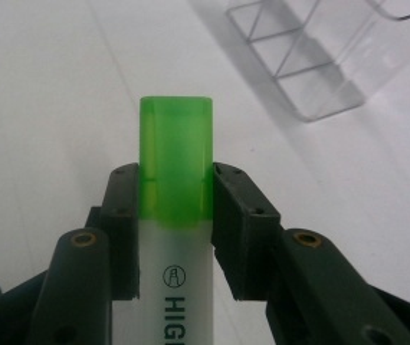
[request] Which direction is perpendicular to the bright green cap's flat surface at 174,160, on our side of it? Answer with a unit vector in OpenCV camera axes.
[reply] (0.17, -0.04, -0.99)
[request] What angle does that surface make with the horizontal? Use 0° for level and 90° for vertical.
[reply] 23 deg
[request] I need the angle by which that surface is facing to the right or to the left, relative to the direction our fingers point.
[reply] 1 deg left
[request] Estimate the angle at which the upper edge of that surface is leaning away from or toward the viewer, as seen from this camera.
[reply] 4 deg away
